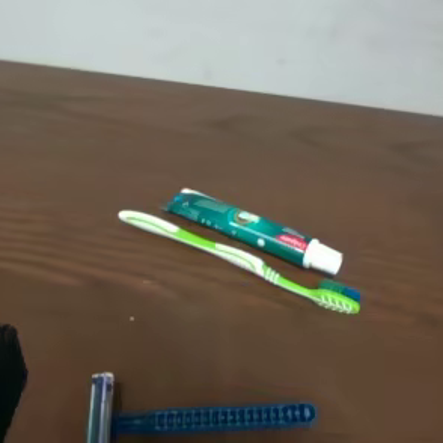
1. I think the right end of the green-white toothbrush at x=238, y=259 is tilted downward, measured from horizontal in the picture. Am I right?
Yep
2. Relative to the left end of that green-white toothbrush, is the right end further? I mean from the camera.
Nope
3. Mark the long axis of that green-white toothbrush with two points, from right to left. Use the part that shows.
x=358, y=311 and x=121, y=209
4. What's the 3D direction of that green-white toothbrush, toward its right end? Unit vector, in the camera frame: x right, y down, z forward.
(0.88, 0.36, -0.31)
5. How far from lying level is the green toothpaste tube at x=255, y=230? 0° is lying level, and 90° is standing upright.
4°
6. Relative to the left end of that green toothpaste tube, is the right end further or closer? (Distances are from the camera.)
Closer
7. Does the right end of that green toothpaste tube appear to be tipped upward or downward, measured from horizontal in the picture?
Down
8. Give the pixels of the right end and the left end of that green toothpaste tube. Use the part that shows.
x=340, y=266 and x=171, y=195
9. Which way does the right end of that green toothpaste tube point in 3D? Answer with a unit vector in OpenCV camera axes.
(0.83, 0.35, -0.43)
